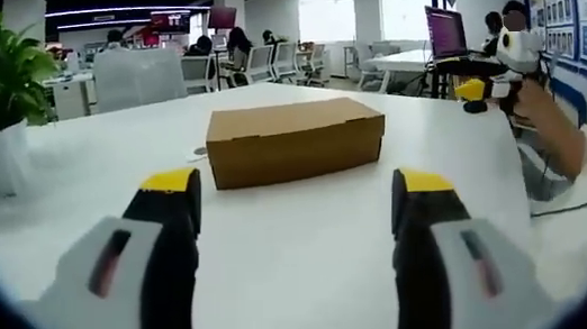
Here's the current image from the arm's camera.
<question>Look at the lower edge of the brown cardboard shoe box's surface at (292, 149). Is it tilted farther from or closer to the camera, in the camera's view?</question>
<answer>farther from the camera</answer>
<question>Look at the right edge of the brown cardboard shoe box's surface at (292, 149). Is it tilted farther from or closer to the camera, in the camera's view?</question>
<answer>farther from the camera</answer>
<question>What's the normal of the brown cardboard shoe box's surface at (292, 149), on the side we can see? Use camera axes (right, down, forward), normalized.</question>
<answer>x=0.26, y=0.53, z=-0.81</answer>
